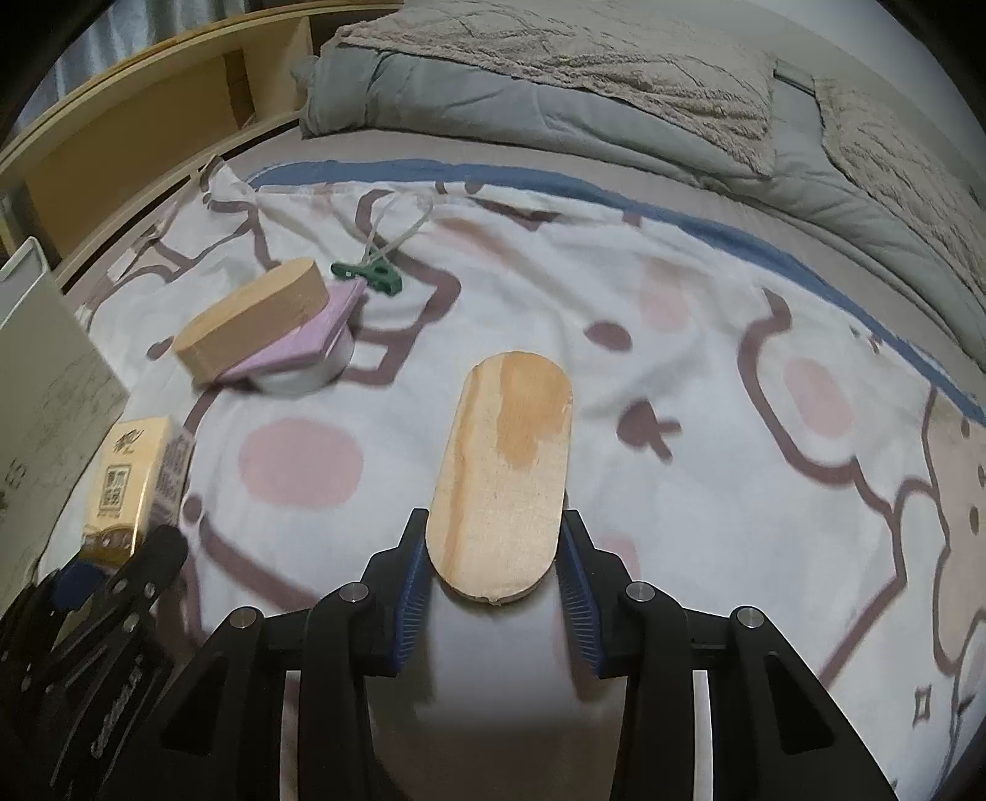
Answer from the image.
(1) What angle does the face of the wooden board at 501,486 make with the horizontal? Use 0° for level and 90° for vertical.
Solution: 6°.
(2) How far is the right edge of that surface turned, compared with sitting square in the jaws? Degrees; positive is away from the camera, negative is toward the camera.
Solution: -2
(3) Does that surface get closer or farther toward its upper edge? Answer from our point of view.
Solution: Farther.
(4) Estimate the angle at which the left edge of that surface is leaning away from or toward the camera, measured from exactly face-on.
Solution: Away from the camera by 1°.
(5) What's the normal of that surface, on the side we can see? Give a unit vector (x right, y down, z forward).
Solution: x=-0.03, y=-0.54, z=-0.84
